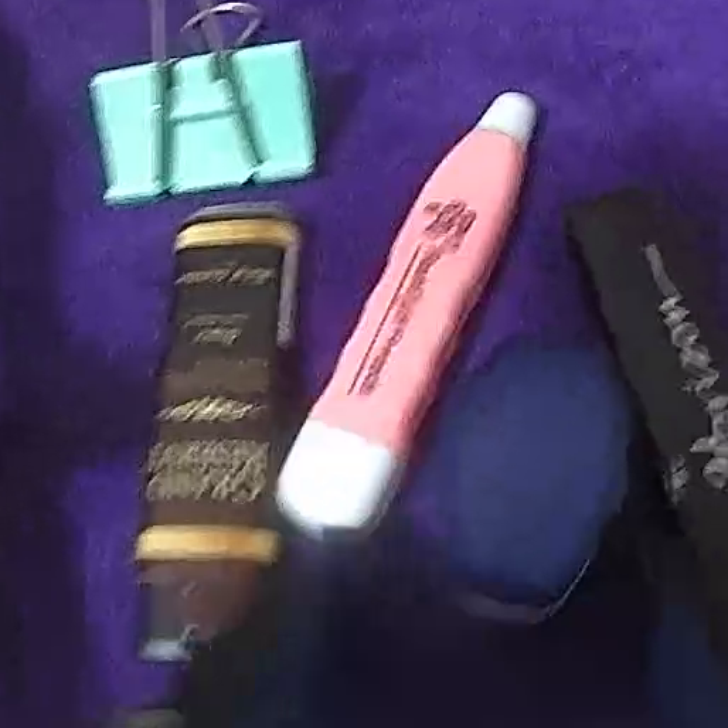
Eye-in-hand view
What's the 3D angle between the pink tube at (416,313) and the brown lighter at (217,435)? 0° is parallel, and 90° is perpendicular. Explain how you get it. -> Ends: upper (518,92); lower (317,535)
Axis, lower to upper (right, down, forward): [0.39, -0.84, 0.37]
Other ends: upper (252,206); lower (194,665)
Other axis, lower to upper: [0.06, -0.90, 0.43]
Result: 20°
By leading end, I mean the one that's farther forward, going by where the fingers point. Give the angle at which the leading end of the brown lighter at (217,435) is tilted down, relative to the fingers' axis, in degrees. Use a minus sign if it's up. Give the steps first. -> Ends: upper (252,206); lower (194,665)
Axis, lower to upper (right, down, forward): [0.06, -0.90, 0.43]
Fingers: [0.13, -0.29, 0.95]
Result: -47
